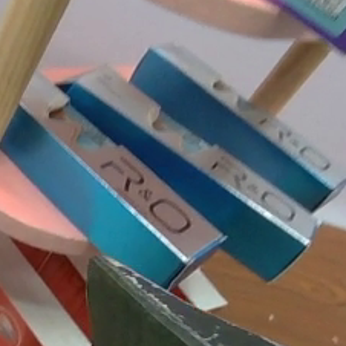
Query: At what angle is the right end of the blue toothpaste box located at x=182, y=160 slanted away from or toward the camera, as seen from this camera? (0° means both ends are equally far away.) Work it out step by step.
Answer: Ends: right x=300, y=255; left x=77, y=75
Axis, left to right (right, down, forward): [0.75, 0.65, -0.11]
Result: Toward the camera by 6°
